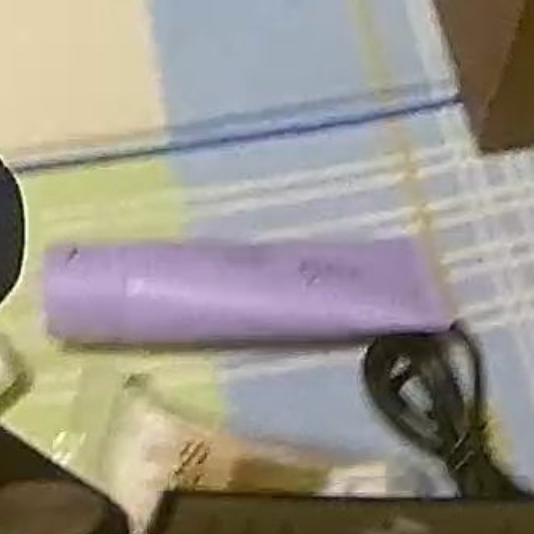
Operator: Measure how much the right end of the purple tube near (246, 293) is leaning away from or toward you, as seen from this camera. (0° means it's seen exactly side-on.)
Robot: away from me by 7 degrees
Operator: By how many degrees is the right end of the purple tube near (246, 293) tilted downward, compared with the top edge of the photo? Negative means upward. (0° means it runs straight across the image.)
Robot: -1
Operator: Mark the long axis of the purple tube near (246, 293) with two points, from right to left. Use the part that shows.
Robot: (448, 286) and (43, 292)
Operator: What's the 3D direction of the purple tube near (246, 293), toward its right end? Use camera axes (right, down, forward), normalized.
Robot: x=0.99, y=-0.02, z=0.14
